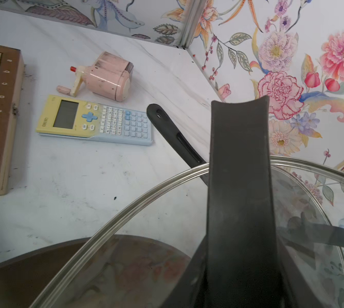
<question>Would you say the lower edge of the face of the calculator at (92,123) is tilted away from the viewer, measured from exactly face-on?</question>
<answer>no</answer>
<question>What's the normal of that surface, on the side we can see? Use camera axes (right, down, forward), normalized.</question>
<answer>(0.23, -0.54, -0.81)</answer>
